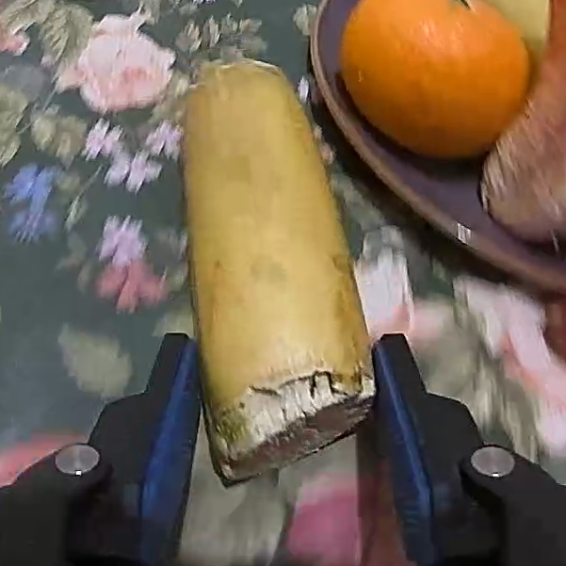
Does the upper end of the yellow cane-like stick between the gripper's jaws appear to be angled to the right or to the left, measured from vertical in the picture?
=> left
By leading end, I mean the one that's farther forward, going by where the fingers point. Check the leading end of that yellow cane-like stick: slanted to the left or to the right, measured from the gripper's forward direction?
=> left
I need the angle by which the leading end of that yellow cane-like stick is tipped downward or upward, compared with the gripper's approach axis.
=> 35° up
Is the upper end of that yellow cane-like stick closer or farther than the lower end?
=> farther
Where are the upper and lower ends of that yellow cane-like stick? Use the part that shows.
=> (231, 60) and (308, 473)
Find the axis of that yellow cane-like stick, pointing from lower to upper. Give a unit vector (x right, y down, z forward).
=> [-0.17, -0.83, 0.52]
